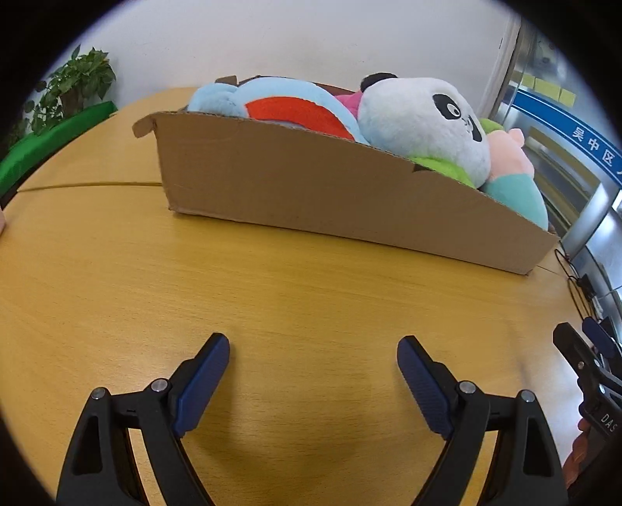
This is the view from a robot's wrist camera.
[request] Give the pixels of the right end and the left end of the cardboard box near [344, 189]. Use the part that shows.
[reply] [549, 267] and [126, 160]
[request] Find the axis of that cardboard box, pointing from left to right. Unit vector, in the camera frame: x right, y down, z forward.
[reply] x=0.97, y=0.17, z=0.18
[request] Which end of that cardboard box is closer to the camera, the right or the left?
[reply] The left end
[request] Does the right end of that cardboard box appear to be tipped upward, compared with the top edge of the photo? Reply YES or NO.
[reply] NO
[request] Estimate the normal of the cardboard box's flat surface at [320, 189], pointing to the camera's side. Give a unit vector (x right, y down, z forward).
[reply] x=-0.03, y=0.81, z=-0.59
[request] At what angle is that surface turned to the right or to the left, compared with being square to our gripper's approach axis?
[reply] 3 degrees to the left
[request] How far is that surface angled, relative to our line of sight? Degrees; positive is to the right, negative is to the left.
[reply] -1
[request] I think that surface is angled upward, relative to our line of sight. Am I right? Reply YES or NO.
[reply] NO
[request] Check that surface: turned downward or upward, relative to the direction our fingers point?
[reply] Downward
